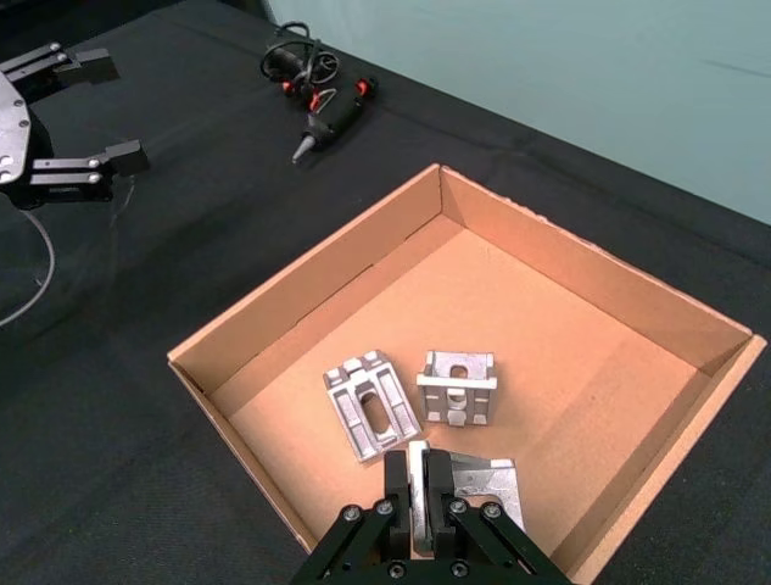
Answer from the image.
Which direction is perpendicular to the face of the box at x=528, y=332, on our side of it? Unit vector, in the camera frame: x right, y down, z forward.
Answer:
(-0.11, -0.61, -0.78)
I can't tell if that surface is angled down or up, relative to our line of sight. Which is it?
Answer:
up
